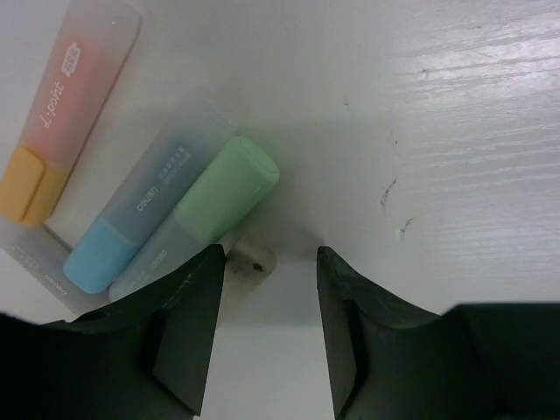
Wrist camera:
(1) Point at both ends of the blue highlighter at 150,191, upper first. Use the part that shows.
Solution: 215,103 and 79,288
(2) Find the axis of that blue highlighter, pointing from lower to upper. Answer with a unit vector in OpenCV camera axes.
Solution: (0.65, -0.67, -0.36)
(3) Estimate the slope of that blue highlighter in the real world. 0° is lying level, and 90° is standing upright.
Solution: 5 degrees
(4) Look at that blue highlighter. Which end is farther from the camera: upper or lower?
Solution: Lower
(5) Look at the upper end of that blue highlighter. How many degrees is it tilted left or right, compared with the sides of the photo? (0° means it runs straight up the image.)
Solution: Right by 36 degrees
